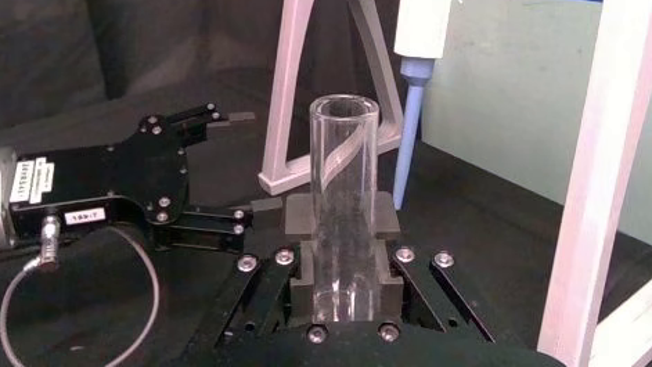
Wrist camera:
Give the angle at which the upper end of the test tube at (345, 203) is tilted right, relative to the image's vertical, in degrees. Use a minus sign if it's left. 1
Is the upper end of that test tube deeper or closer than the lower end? Closer
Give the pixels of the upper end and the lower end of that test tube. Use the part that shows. (348, 94) and (342, 323)
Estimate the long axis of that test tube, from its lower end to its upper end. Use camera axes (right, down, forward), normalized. [0.03, -0.93, -0.36]
